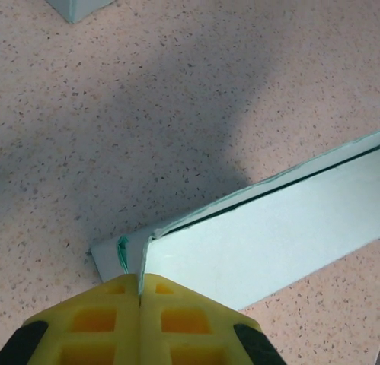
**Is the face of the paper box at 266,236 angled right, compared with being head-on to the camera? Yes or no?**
Yes.

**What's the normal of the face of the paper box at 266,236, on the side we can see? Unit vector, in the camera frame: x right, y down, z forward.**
(0.45, 0.01, -0.89)

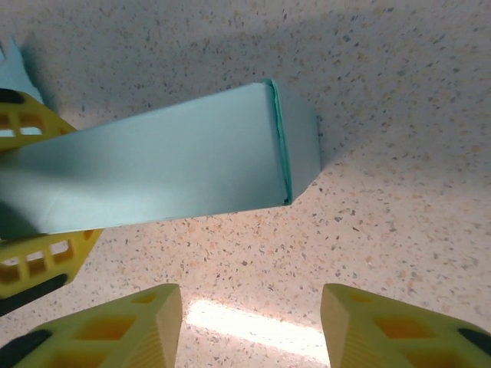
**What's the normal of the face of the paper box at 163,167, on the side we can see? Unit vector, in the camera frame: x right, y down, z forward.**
(-0.33, 0.16, -0.93)

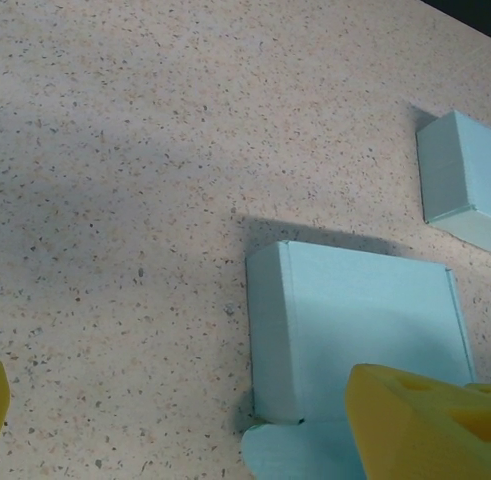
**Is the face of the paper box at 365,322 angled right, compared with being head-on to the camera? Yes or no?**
Yes.

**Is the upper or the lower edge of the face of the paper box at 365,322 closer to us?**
The lower edge.

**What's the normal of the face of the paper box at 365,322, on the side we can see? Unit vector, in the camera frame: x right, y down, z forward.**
(0.51, -0.30, -0.81)

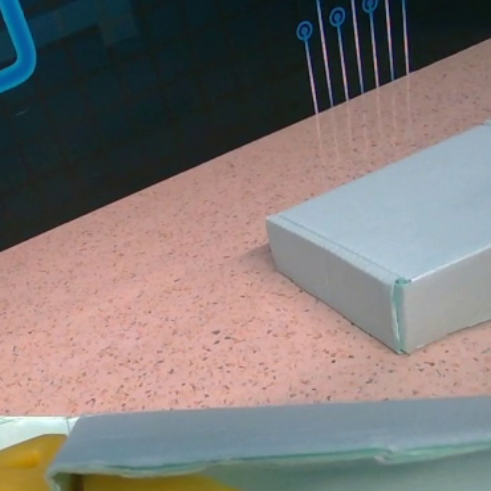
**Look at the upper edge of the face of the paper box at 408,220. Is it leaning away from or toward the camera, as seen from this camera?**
Away from the camera.

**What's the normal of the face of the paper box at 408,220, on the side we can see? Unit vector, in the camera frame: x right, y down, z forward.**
(-0.20, -0.84, -0.50)

